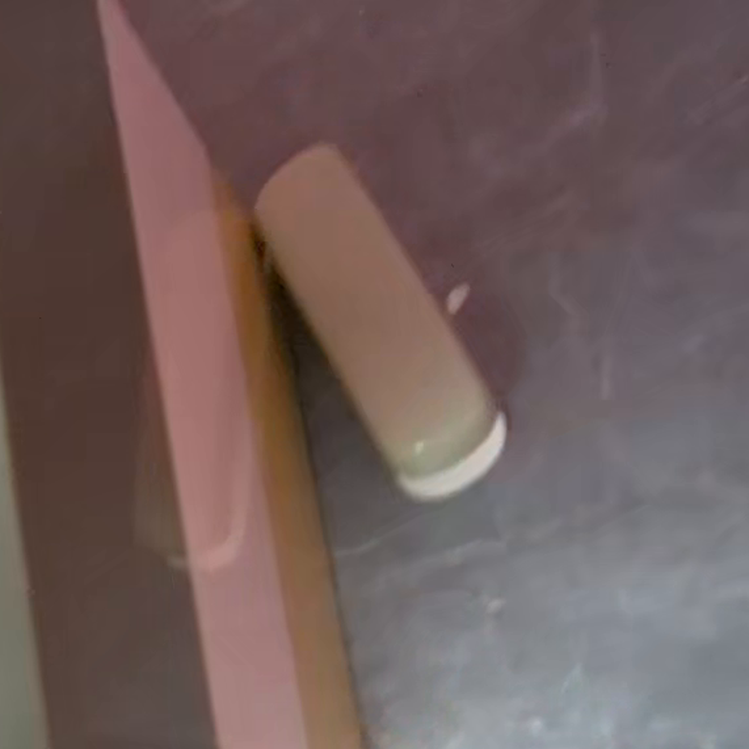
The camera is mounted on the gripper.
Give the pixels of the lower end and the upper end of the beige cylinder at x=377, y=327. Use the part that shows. x=466, y=488 and x=286, y=163
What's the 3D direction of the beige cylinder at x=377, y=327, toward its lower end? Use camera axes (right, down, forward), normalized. [0.47, 0.78, -0.41]
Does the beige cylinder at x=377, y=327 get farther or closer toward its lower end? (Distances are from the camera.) closer
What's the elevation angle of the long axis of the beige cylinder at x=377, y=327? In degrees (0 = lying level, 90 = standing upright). 1 deg
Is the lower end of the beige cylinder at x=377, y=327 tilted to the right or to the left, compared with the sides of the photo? to the right
